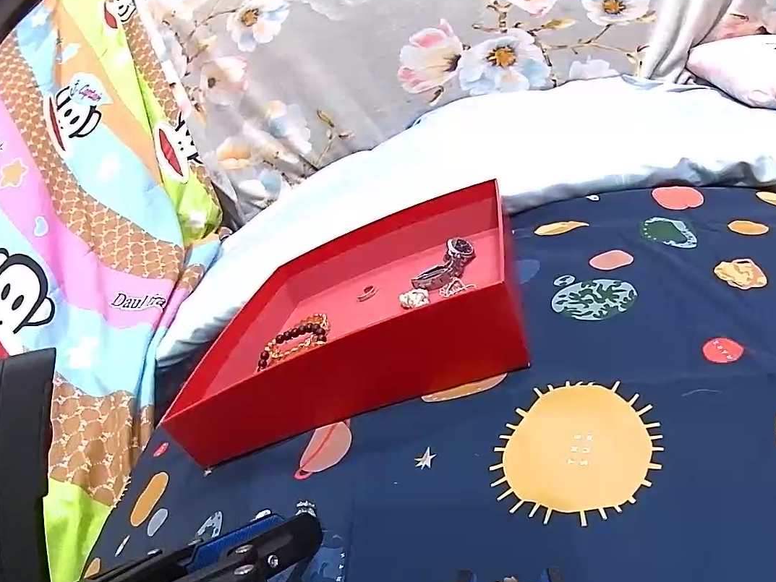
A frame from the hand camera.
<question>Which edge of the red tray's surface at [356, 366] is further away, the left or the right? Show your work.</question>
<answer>Normal (right, down, forward): (-0.16, 0.46, -0.87)
Result: The left edge</answer>
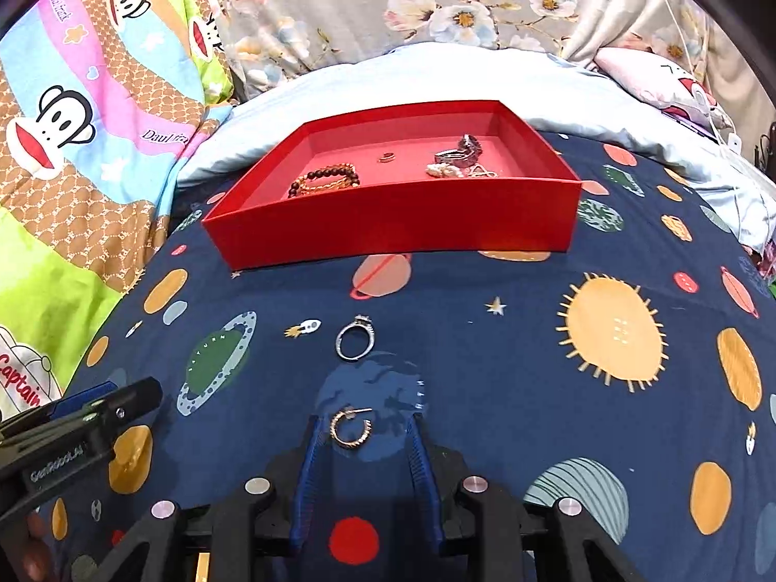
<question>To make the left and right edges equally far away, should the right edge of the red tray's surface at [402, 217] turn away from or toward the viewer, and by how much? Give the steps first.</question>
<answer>Normal (right, down, forward): (-0.10, 0.73, -0.68)
Result: Turn it 4 degrees away from the viewer</answer>
